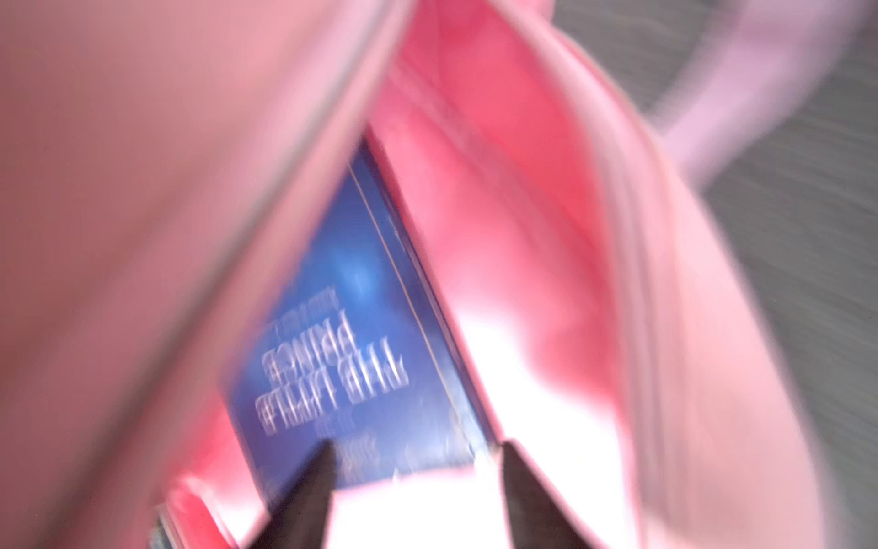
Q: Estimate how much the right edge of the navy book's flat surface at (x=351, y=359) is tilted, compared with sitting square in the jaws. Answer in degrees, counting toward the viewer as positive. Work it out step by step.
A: Normal (right, down, forward): [-0.29, 0.10, -0.95]
Line between the fingertips: [1.00, 0.01, 0.03]
Result: 18
